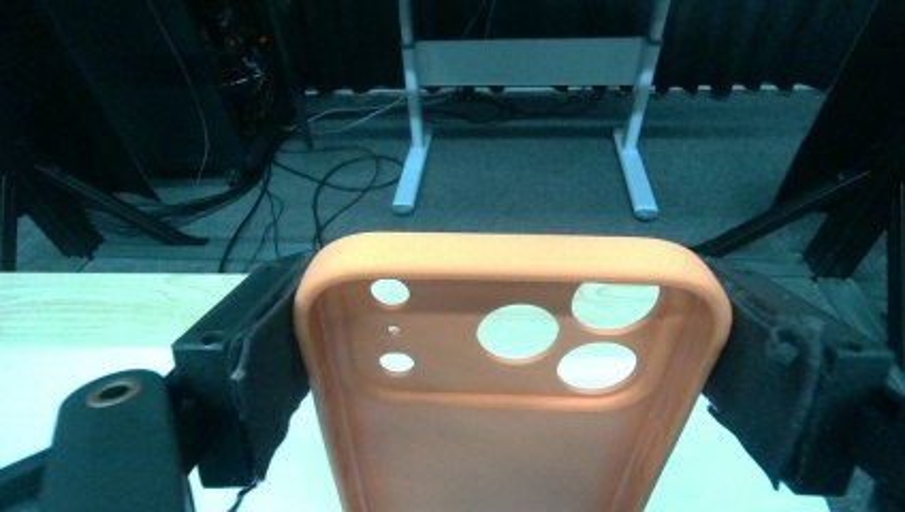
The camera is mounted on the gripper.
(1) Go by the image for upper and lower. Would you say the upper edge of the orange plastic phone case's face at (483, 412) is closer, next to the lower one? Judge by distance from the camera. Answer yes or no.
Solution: Yes
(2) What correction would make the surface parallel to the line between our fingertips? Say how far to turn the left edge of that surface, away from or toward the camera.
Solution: Turn it 2° toward the camera
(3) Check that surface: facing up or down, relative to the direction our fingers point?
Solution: Down
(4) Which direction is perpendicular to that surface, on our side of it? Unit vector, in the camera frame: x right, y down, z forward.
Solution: [-0.03, 0.45, -0.89]
